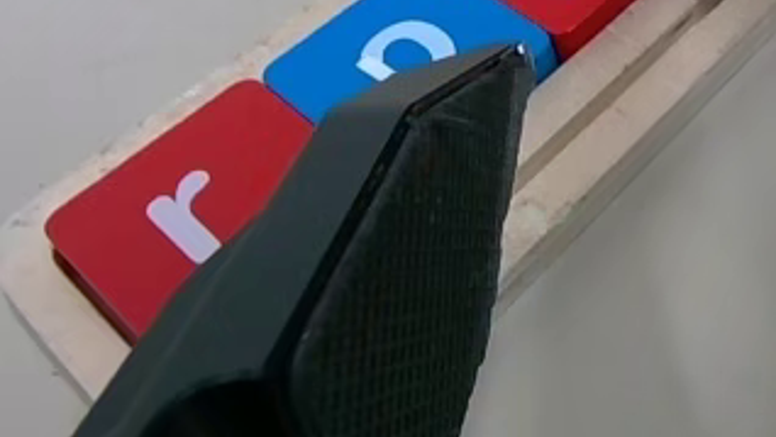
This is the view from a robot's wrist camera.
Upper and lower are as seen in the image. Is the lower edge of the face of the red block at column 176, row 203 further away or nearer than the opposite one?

Nearer

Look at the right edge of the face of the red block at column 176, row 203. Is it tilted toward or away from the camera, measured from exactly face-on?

Toward

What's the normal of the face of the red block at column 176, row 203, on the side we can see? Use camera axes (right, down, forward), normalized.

[-0.34, -0.49, -0.80]

